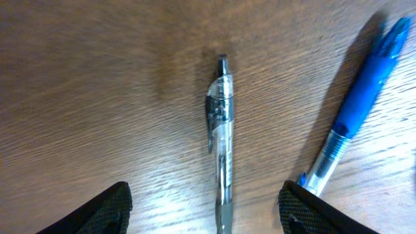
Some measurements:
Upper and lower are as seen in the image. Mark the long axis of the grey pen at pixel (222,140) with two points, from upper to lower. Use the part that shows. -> (219,54) and (225,233)
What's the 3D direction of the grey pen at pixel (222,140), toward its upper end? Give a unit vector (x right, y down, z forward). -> (-0.06, -0.90, -0.44)
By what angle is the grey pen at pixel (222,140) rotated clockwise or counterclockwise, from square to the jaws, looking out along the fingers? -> counterclockwise by 4°
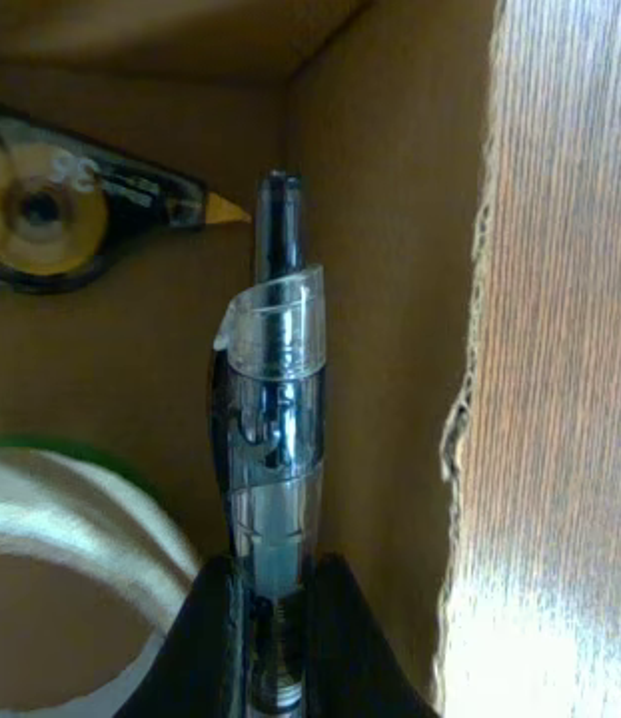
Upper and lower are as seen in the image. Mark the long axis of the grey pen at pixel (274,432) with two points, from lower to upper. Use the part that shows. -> (267,715) and (281,172)
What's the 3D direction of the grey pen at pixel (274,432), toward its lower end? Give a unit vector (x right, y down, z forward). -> (-0.03, 0.99, 0.14)
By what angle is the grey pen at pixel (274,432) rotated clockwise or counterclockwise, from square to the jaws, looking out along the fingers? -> clockwise by 1°
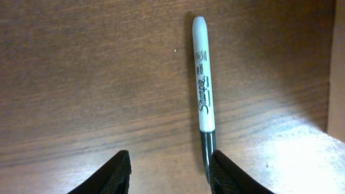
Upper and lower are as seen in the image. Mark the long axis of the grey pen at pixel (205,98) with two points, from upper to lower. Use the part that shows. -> (199,16) and (210,181)
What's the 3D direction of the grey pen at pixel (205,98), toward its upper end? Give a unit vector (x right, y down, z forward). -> (-0.10, -0.98, -0.19)
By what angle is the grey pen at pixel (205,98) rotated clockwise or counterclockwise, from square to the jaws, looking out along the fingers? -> counterclockwise by 7°
